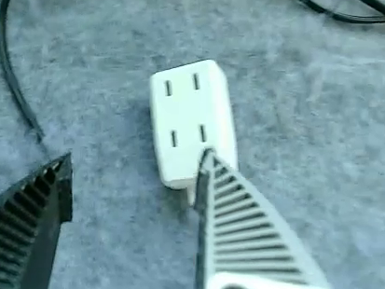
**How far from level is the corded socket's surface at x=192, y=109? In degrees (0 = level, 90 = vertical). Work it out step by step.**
Normal (right, down, forward): (-0.20, -0.17, -0.97)
Up: (0.21, -0.30, -0.93)
Result: 25 deg

